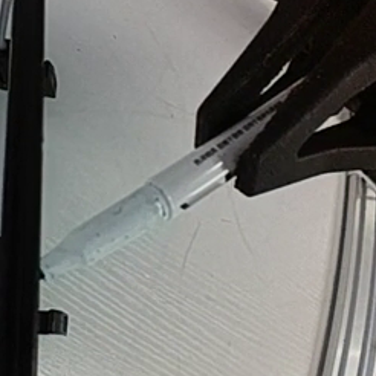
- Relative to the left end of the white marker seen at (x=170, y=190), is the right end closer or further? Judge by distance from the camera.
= further
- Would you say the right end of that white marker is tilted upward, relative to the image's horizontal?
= yes
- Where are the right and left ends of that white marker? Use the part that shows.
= (x=293, y=98) and (x=44, y=277)
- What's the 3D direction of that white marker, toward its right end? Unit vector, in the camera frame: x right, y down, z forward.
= (0.76, -0.55, 0.36)
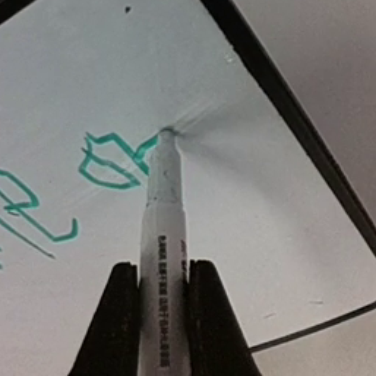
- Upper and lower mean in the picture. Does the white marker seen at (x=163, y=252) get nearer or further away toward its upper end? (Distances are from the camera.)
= further away
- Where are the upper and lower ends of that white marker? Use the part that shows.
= (x=166, y=129) and (x=161, y=375)
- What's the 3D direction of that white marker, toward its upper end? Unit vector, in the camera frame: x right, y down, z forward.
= (-0.03, -0.56, 0.83)
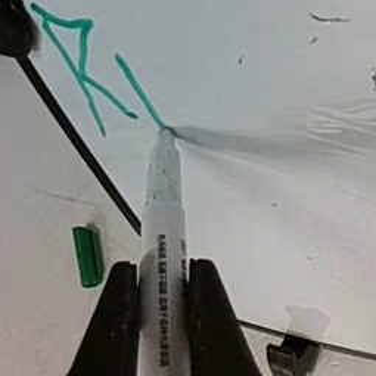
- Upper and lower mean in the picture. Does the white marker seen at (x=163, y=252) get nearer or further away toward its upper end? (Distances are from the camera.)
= further away
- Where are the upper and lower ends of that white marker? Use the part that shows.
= (x=163, y=129) and (x=163, y=375)
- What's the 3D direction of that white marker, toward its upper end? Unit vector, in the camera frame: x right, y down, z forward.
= (-0.04, -0.65, 0.76)
